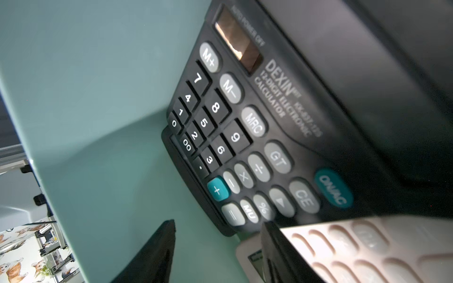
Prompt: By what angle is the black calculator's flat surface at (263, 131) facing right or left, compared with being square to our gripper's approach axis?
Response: 38 deg left

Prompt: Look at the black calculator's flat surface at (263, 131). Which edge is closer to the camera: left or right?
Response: right

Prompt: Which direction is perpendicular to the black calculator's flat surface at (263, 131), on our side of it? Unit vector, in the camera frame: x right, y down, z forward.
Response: x=-0.60, y=0.35, z=-0.72

